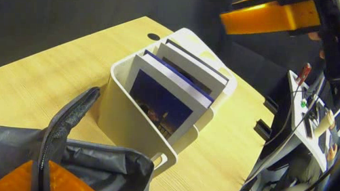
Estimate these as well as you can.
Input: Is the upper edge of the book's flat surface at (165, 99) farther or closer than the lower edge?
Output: Closer
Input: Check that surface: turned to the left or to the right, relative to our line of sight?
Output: Left
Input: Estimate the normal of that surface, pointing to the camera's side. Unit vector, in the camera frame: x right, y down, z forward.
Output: x=-0.55, y=0.38, z=-0.74
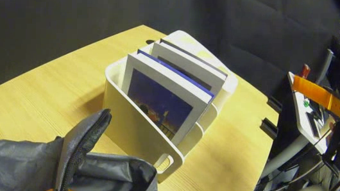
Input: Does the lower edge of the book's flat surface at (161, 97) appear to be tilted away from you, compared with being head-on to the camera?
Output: Yes
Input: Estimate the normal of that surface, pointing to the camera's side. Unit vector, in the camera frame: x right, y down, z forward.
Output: x=-0.54, y=0.39, z=-0.74
